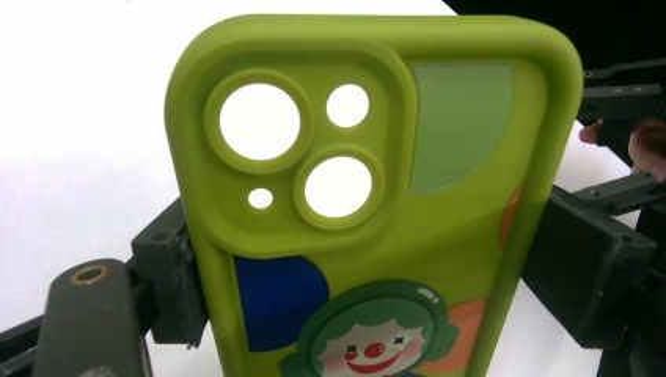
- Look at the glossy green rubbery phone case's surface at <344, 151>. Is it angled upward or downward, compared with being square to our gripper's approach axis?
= Downward.
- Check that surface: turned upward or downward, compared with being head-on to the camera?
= Downward.
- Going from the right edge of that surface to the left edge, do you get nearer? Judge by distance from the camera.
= Yes.
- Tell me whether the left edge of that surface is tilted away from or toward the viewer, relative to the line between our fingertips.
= Toward the viewer.
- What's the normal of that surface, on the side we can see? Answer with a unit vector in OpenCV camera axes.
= [0.17, 0.44, -0.88]
